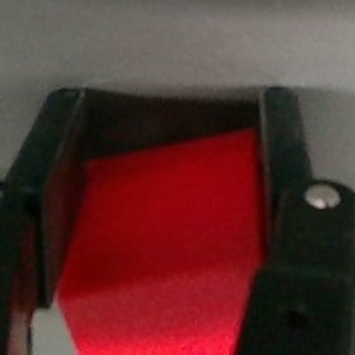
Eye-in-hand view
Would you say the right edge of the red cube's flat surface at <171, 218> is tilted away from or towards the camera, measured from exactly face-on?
Towards
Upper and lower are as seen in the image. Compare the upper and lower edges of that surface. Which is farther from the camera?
Upper
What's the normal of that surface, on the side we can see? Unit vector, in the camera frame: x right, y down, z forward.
x=-0.18, y=-0.69, z=-0.71
